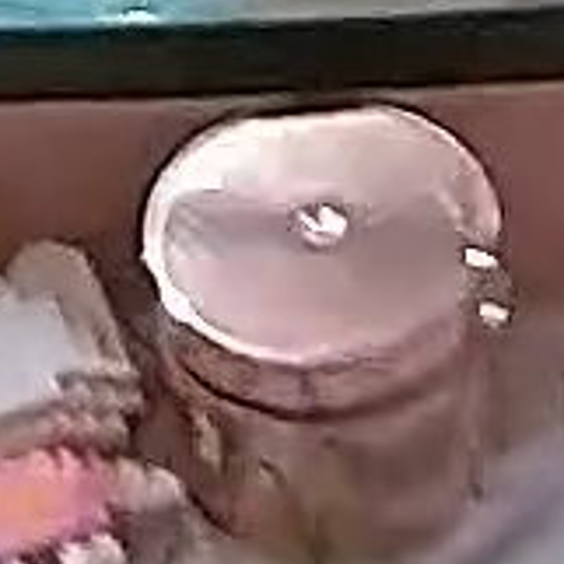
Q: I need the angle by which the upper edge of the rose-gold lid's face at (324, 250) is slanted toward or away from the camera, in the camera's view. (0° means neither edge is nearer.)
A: 36 deg away
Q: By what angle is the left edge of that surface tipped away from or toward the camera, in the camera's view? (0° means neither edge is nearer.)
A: 2 deg away
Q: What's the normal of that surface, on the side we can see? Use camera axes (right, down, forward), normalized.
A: (-0.05, -0.58, -0.81)
